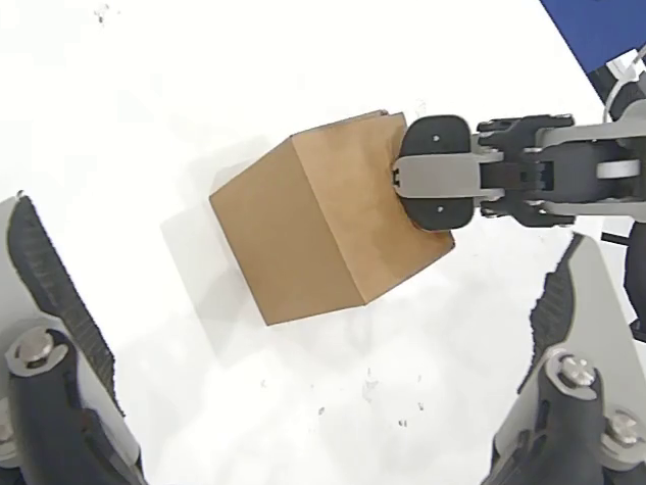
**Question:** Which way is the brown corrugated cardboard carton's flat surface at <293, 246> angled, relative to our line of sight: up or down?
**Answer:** down

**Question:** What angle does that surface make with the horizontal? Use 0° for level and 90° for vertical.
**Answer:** 88°

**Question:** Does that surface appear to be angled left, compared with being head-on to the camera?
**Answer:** yes

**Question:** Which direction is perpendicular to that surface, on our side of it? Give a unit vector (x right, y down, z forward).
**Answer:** (-0.63, 0.35, -0.69)

